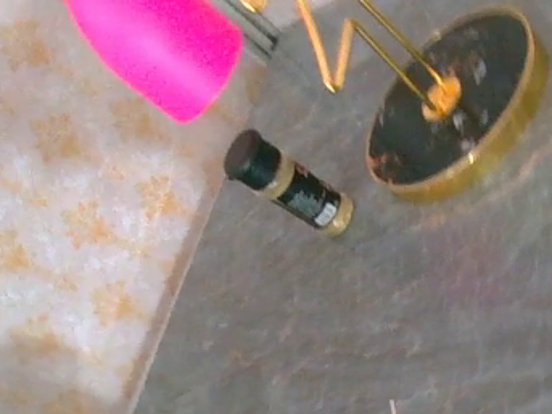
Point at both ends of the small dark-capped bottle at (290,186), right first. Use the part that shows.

(347,224) and (230,147)

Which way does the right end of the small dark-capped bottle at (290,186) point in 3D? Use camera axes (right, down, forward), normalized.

(0.77, 0.46, 0.44)

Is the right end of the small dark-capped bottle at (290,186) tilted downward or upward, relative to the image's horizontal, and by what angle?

33° down

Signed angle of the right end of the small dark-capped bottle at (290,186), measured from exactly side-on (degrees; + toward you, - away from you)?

-27

